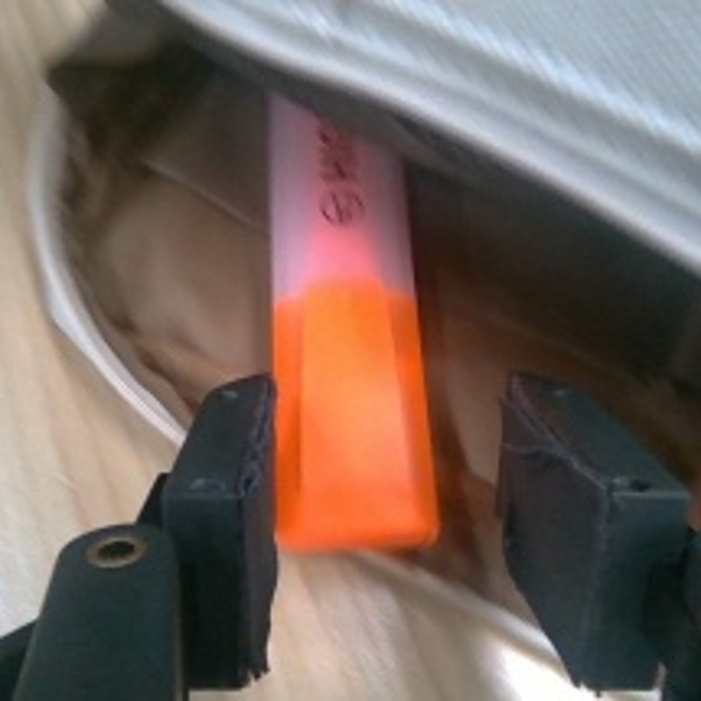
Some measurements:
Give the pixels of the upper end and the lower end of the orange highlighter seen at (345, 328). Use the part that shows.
(322, 93) and (366, 551)

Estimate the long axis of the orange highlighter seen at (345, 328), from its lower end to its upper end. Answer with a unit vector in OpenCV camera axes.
x=-0.09, y=-0.90, z=0.43

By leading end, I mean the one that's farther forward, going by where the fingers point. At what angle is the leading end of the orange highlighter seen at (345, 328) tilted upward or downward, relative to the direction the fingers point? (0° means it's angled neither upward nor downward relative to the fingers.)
50 degrees upward.

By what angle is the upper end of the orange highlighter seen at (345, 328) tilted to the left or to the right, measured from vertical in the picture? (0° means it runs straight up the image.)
5 degrees to the left.

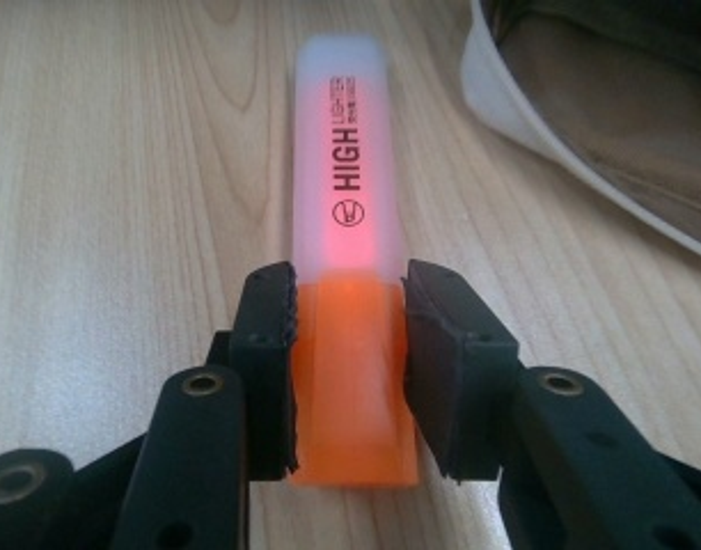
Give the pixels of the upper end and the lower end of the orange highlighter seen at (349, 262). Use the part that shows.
(345, 35) and (353, 484)

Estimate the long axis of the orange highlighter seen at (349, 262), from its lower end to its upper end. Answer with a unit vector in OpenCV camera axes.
x=-0.02, y=-0.83, z=0.56

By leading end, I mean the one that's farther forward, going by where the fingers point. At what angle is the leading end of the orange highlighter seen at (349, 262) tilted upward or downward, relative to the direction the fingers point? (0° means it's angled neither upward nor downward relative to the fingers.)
38 degrees upward.

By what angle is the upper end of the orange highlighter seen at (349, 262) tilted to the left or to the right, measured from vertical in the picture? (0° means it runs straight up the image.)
1 degree to the left.

